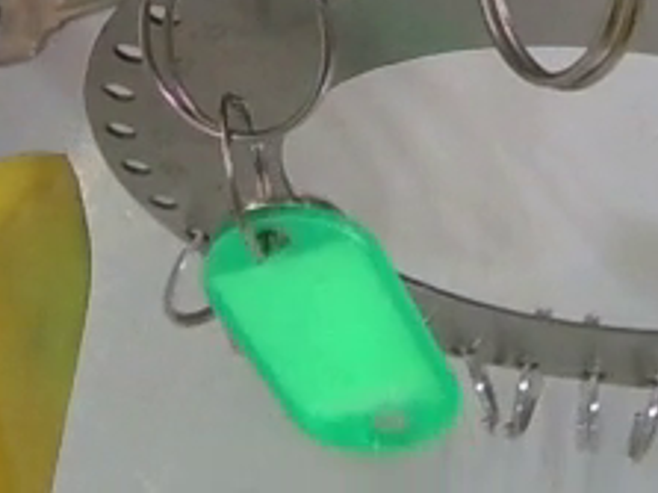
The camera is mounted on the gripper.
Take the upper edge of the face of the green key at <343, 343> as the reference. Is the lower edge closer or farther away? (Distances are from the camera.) farther away
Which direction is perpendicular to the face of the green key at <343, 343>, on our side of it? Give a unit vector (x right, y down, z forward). x=-0.01, y=0.66, z=-0.75
